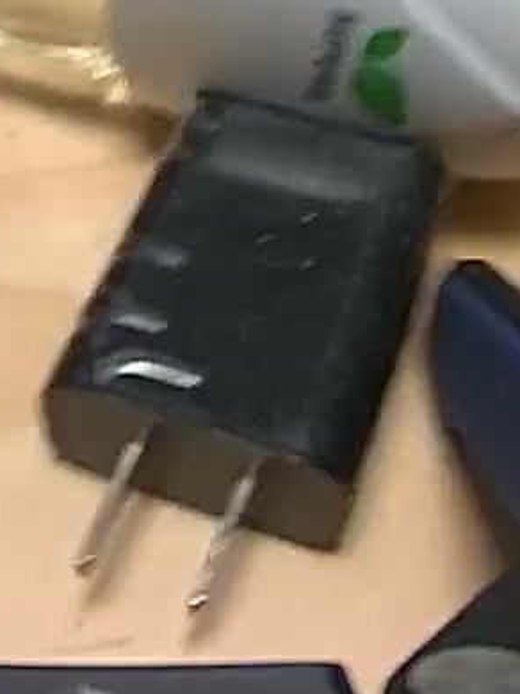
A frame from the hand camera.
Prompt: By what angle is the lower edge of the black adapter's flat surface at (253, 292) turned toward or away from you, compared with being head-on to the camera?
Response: toward by 29°

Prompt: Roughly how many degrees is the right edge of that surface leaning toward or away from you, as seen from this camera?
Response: away by 2°

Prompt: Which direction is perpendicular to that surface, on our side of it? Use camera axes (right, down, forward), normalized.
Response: x=0.04, y=-0.45, z=-0.89

